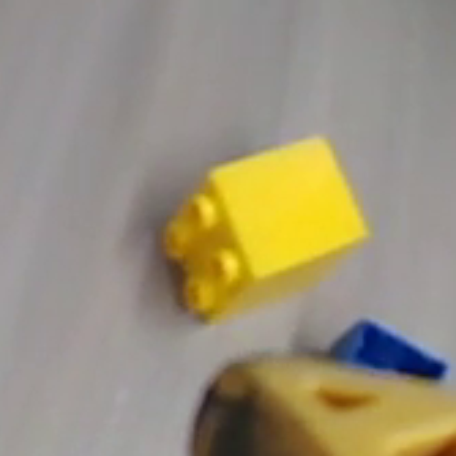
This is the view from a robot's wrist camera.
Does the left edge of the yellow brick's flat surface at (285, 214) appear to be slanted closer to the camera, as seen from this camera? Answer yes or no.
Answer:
yes
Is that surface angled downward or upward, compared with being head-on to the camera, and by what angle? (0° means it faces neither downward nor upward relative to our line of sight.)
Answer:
upward by 26 deg
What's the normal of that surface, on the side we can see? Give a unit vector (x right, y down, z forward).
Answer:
(0.40, -0.38, -0.83)
